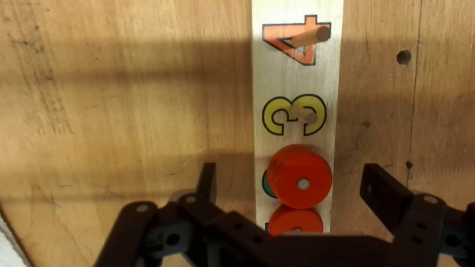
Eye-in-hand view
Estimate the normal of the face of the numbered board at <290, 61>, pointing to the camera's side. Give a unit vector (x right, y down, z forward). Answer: x=0.05, y=0.23, z=-0.97
